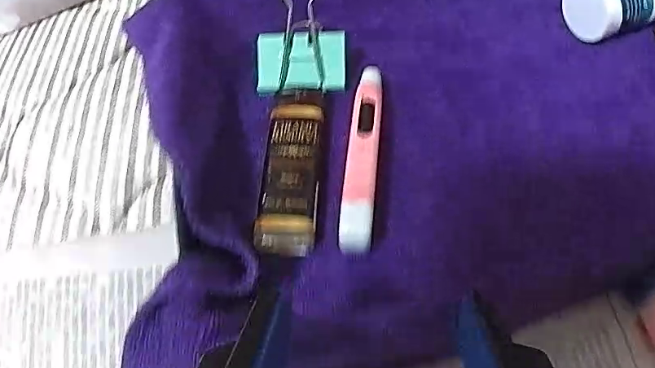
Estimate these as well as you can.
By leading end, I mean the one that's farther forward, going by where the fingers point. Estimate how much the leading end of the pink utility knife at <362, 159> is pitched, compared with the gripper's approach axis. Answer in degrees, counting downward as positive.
-39
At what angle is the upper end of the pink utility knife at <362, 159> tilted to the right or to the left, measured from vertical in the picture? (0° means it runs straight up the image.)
6 degrees right
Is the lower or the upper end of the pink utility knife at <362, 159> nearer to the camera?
lower
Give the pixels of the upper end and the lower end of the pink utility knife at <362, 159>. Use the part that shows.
<372, 66> and <352, 253>
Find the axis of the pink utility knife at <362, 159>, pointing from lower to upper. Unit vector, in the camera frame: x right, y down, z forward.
[0.12, -0.82, 0.56]
